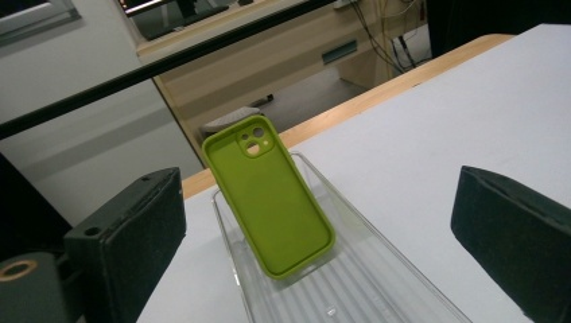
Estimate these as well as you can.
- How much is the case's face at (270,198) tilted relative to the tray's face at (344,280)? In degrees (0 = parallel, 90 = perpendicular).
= 44°.
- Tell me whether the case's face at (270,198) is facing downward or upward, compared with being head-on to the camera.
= Up.
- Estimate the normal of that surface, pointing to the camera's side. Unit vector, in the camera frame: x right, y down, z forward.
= (0.03, -0.28, -0.96)
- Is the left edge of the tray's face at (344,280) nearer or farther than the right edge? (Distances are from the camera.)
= Farther.
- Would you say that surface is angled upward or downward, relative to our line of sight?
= Up.
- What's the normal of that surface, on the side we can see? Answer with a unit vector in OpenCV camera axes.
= (-0.30, -0.79, -0.53)
